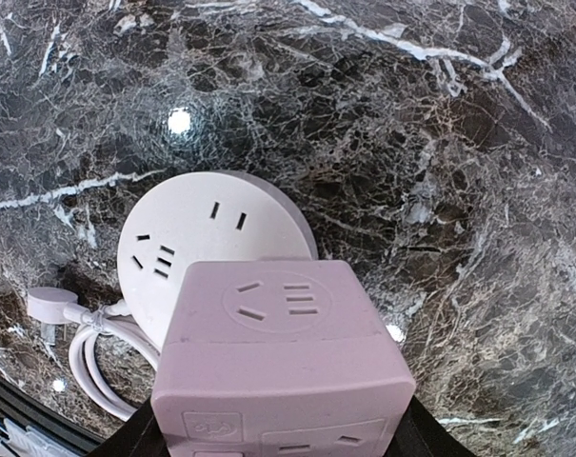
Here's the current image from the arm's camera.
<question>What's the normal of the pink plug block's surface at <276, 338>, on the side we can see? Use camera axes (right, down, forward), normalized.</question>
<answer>x=0.06, y=-0.91, z=-0.40</answer>
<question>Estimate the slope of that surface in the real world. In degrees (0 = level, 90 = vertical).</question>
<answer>77°</answer>
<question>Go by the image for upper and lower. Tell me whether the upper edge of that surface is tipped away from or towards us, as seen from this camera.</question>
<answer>Away</answer>
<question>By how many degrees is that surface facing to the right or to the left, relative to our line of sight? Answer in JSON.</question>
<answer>{"direction": "right", "degrees": 3}</answer>
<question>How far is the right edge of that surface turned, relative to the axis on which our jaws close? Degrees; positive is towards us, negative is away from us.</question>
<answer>-3</answer>
